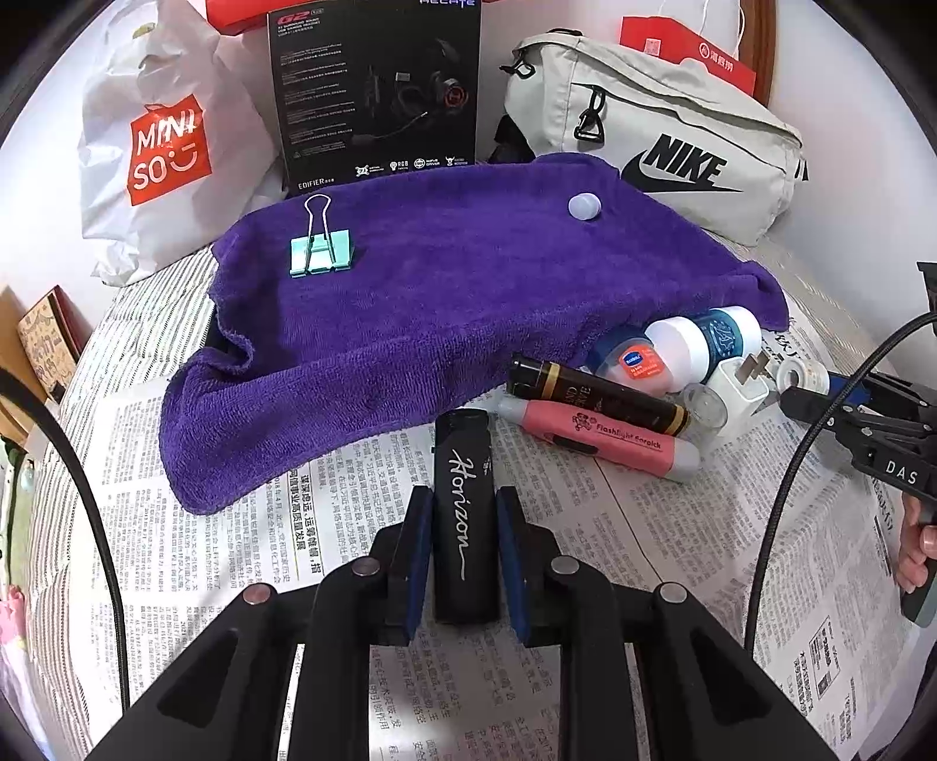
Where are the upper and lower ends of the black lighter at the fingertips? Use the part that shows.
<459, 409> and <468, 624>
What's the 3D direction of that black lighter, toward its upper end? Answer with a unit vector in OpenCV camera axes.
x=-0.05, y=-0.79, z=0.61
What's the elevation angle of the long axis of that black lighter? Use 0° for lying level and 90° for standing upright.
1°
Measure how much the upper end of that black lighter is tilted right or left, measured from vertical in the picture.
left by 2°
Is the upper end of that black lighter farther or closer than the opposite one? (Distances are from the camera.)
farther
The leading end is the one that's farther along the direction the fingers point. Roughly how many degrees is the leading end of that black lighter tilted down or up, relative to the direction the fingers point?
up by 41°
